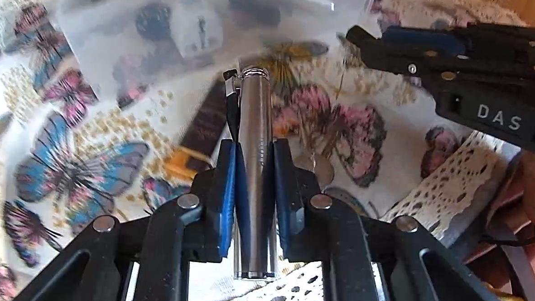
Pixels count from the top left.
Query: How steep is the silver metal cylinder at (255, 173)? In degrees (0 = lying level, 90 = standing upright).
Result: 1 degree
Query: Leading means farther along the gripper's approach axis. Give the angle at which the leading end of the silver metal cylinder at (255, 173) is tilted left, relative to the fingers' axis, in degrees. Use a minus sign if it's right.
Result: 1
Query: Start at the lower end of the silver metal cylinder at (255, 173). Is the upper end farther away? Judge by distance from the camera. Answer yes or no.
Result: Yes
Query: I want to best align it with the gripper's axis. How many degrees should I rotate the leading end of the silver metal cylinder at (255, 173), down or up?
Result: Turn it 31 degrees down
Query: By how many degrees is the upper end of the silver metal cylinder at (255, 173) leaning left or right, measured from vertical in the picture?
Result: 1 degree left
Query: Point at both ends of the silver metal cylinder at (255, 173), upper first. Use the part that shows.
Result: (254, 67) and (257, 278)
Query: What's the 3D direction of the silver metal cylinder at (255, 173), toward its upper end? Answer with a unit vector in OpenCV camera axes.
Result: (-0.04, -0.87, 0.49)
